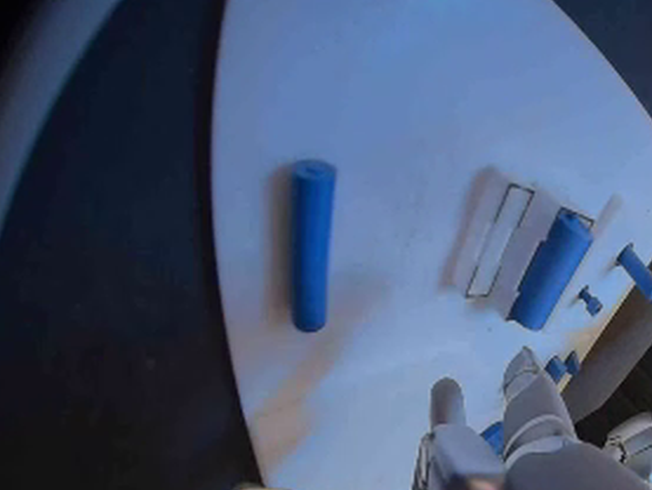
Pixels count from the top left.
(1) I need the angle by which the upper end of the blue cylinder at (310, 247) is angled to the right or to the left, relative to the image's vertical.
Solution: Right by 2°
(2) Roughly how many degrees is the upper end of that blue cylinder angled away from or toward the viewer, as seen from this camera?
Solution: Toward by 28°
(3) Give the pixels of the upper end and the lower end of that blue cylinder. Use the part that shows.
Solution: (316, 161) and (310, 331)
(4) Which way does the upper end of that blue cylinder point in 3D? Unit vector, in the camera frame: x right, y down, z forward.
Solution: (0.04, -0.89, -0.45)
